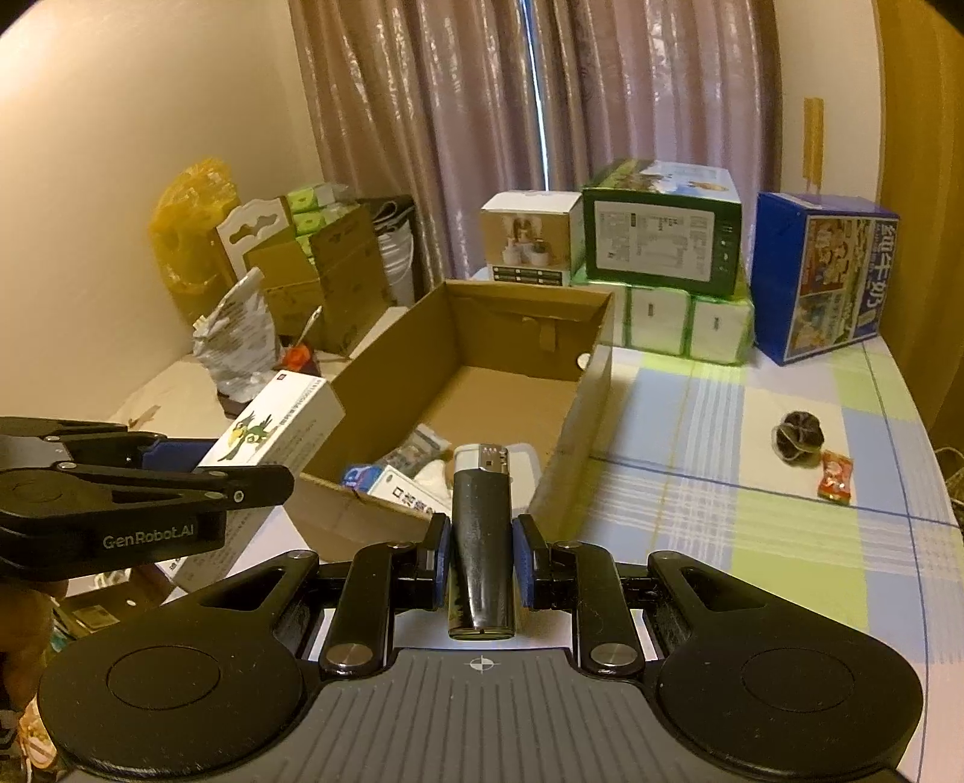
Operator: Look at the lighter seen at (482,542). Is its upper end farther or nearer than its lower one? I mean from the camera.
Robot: Farther.
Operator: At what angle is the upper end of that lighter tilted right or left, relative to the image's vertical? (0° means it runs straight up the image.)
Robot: 0°.
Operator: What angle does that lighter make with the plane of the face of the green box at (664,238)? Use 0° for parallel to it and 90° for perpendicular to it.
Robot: 65°.
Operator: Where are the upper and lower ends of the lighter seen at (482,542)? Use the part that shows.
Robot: (481,444) and (482,640)
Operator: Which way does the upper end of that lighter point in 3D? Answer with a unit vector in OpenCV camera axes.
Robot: x=0.00, y=-0.64, z=0.77
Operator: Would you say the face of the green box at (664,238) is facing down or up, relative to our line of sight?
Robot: Down.
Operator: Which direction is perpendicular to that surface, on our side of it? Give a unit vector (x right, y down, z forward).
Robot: x=-0.42, y=0.57, z=-0.70
